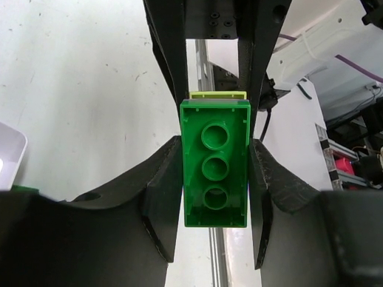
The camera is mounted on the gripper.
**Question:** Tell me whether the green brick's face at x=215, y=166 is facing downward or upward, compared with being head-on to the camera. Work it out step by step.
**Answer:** Normal (right, down, forward): [-0.13, 0.34, -0.93]
Result: down

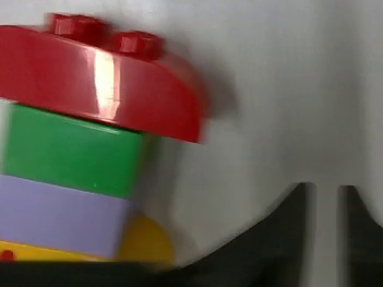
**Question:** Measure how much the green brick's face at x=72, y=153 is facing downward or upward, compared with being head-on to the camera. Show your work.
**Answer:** Normal (right, down, forward): [-0.11, 0.26, -0.96]
Result: 17 degrees down

